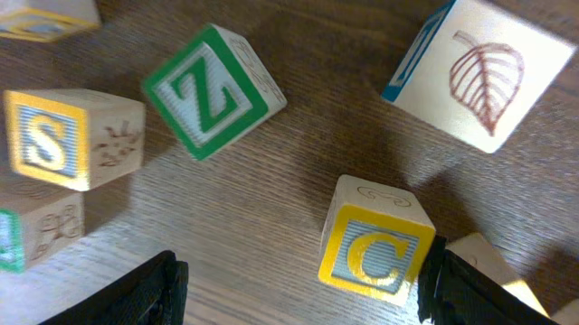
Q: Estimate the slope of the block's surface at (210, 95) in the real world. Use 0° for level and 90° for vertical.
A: 1 degree
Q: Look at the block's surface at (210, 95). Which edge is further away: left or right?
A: Left
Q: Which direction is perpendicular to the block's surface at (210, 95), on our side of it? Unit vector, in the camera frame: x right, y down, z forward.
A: [-0.15, 0.27, -0.95]
